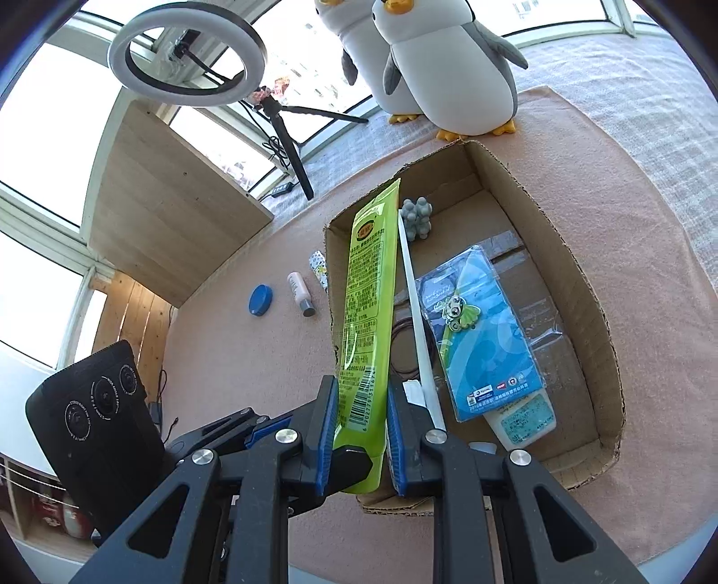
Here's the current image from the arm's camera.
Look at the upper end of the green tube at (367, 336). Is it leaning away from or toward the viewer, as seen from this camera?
away from the viewer
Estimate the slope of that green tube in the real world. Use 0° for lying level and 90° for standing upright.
1 deg
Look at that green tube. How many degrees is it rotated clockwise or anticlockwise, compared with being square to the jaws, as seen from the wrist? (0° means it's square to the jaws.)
clockwise by 5 deg
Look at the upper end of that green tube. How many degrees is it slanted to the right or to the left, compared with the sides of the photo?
to the right by 4 deg
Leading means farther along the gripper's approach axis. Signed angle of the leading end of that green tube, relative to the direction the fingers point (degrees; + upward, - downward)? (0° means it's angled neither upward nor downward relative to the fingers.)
56
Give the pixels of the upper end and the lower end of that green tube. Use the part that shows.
(377, 178) and (355, 493)
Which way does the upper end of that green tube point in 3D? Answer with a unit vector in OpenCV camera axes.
[0.07, -0.92, 0.39]
